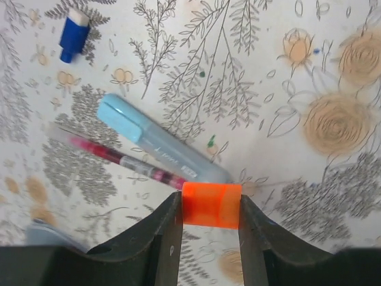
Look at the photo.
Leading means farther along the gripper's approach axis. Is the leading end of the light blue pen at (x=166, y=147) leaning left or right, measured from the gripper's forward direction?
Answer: Left.
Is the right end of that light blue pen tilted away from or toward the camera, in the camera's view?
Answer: Toward the camera.
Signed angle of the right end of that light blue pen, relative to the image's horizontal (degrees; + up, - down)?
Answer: -34
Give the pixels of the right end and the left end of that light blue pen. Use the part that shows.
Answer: (x=226, y=188) and (x=99, y=102)
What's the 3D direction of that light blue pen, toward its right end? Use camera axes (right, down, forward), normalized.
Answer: (0.83, 0.55, -0.14)
